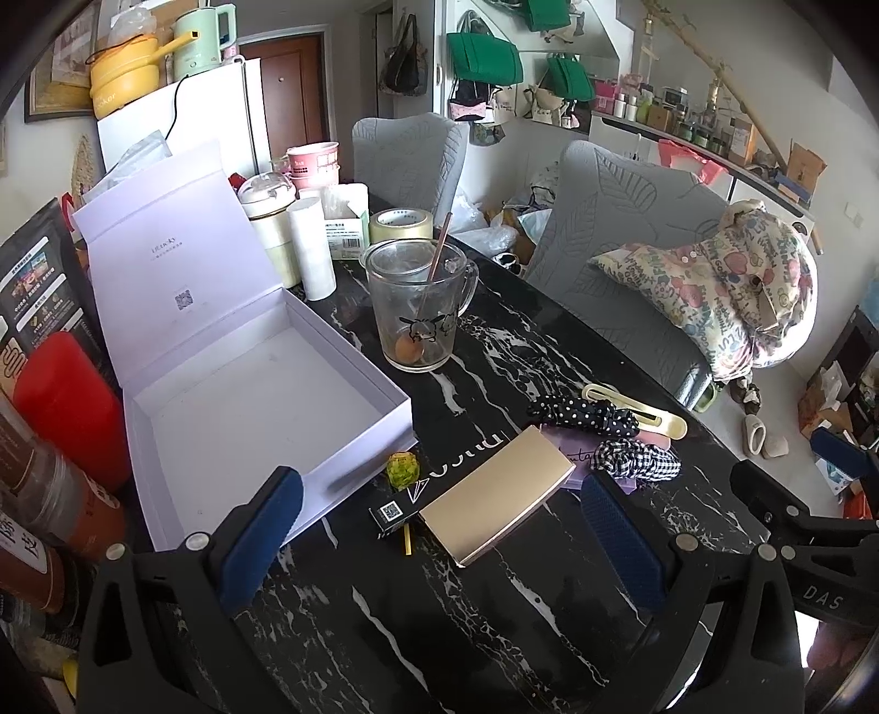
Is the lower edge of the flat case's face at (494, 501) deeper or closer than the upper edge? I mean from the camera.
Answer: closer
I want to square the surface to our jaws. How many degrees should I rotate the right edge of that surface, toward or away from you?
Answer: turn it 8° away from me
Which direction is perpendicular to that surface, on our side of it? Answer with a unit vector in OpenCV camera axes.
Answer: x=-0.12, y=-0.61, z=-0.79
